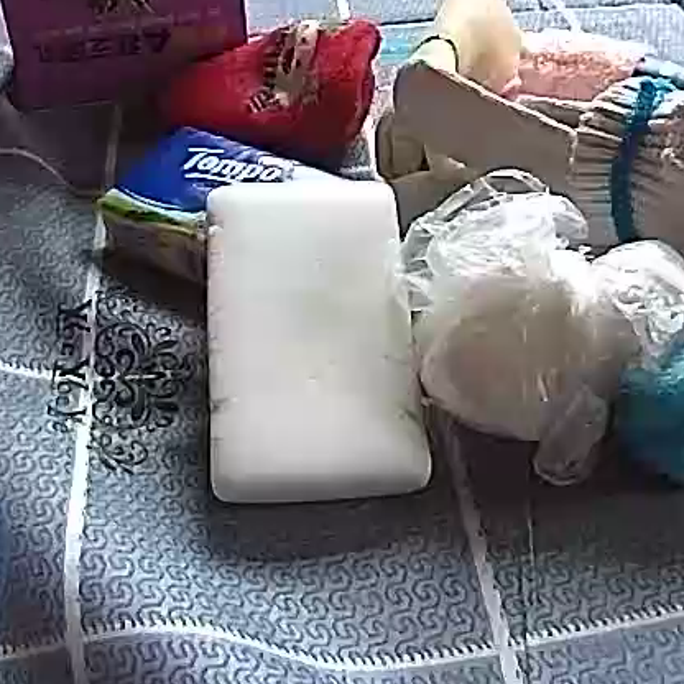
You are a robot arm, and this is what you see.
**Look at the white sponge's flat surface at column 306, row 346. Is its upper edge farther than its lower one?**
Yes

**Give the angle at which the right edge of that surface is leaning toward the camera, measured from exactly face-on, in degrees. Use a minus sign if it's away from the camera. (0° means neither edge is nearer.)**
-1

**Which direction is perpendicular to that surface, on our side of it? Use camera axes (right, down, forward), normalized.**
(0.04, -0.47, -0.88)

